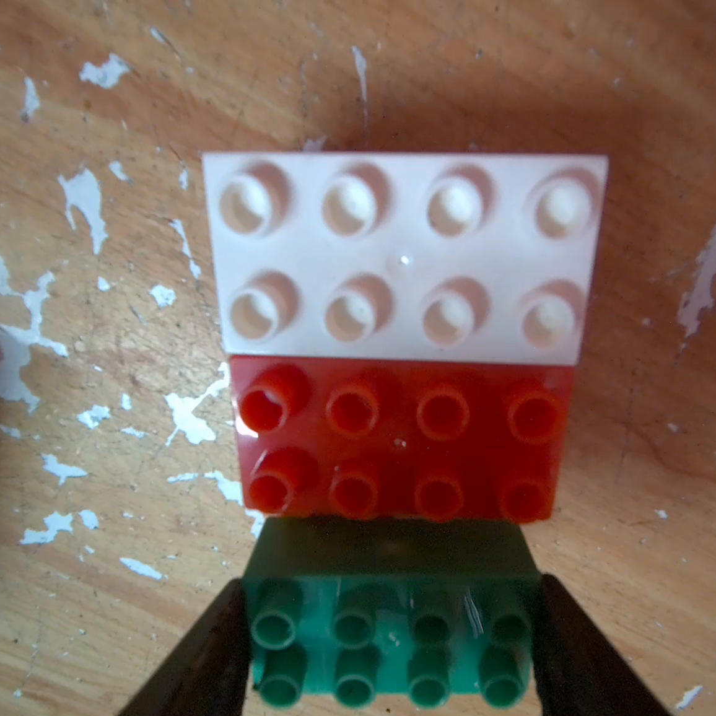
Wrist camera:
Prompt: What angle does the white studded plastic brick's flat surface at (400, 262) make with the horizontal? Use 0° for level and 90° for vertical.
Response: 1 deg.

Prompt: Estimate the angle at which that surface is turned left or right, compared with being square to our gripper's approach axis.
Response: 3 deg left.

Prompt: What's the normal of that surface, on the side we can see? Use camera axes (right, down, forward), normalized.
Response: [-0.14, 0.30, -0.94]

